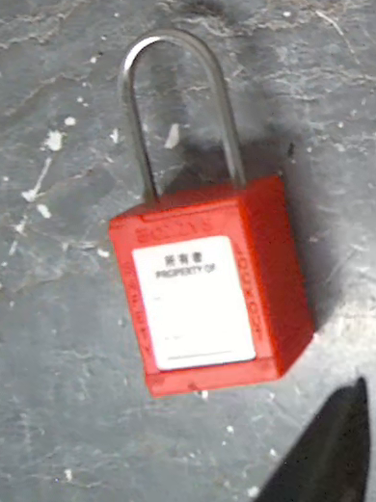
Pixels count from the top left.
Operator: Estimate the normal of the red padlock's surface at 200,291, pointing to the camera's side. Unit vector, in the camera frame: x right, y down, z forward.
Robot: (-0.53, 0.35, -0.77)
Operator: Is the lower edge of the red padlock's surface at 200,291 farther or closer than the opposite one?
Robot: farther
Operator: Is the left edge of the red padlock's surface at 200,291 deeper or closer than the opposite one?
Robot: deeper
